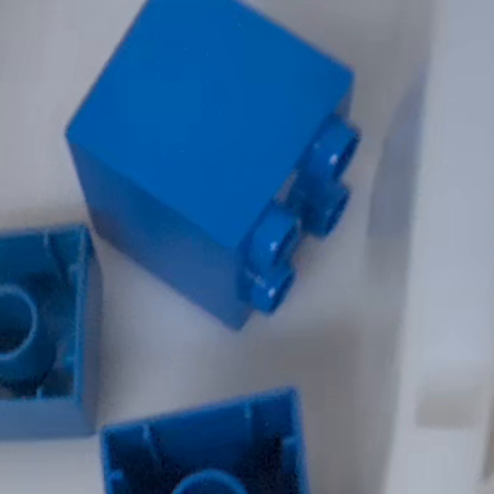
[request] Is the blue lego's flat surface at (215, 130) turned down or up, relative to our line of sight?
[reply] up
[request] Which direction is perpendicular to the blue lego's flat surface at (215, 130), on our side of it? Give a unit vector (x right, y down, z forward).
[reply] [-0.03, -0.46, -0.89]
